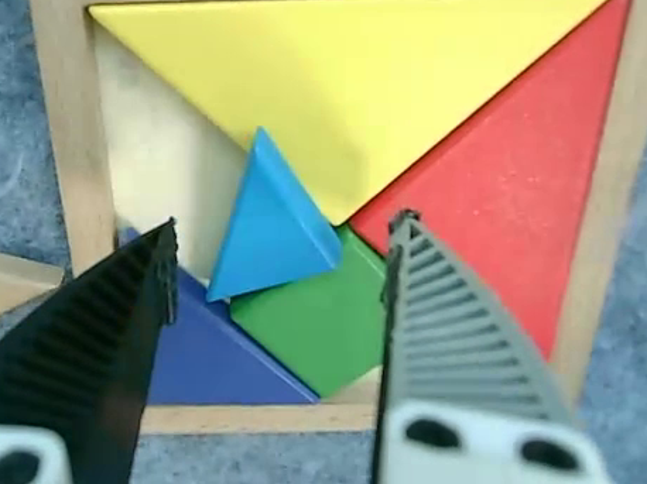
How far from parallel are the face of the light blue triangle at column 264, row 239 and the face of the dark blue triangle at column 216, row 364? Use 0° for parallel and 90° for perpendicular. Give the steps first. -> Normal (right, down, forward): x=-0.11, y=0.58, z=-0.80
Other normal: x=0.10, y=0.54, z=-0.84
Result: 12 degrees
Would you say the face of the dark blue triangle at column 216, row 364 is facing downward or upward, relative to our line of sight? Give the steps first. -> Normal (right, down, forward): x=0.10, y=0.54, z=-0.84
Result: Down
